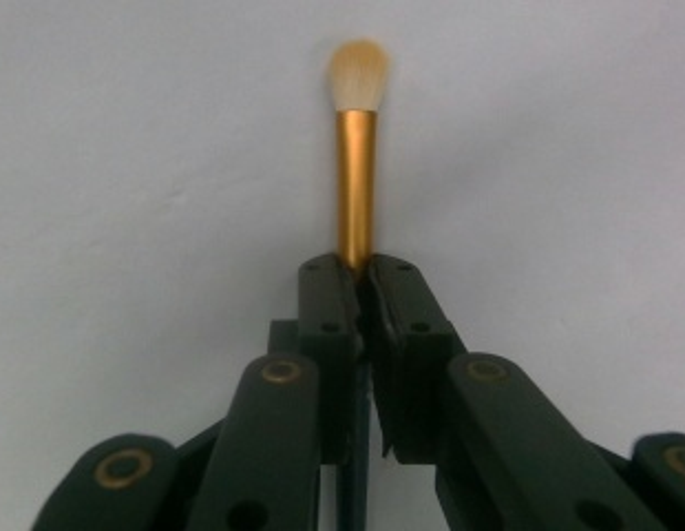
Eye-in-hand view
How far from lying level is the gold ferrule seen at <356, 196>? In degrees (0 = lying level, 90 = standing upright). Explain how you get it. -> Ends: upper <357, 111>; lower <354, 277>
Axis, lower to upper (right, down, forward): (0.01, -0.97, -0.22)
Up: (0.15, 0.16, -0.98)
Result: 4 degrees
